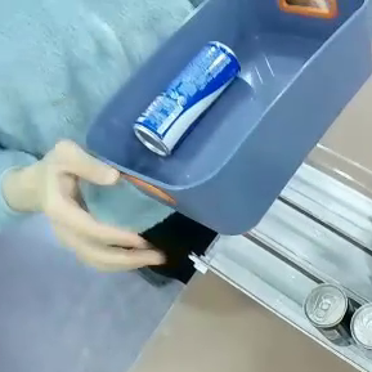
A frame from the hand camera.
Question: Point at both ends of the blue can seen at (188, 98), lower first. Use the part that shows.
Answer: (147, 147) and (231, 50)

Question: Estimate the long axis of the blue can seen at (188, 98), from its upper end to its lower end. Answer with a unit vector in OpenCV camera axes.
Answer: [-0.59, 0.79, -0.18]

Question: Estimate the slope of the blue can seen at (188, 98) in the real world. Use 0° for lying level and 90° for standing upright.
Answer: 1°

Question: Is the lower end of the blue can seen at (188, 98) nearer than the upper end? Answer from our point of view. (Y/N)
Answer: Y

